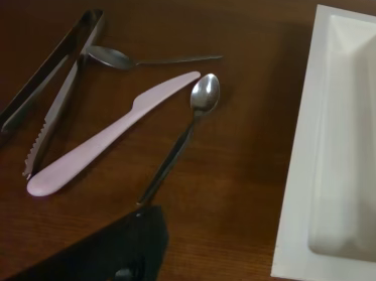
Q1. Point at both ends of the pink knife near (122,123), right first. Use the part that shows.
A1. (193,66) and (33,195)

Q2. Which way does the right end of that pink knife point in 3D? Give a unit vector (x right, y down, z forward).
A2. [0.56, -0.64, 0.52]

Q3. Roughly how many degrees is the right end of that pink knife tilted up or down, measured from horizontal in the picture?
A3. 39 degrees up

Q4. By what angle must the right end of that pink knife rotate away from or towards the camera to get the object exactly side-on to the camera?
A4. turn it 28 degrees towards the camera

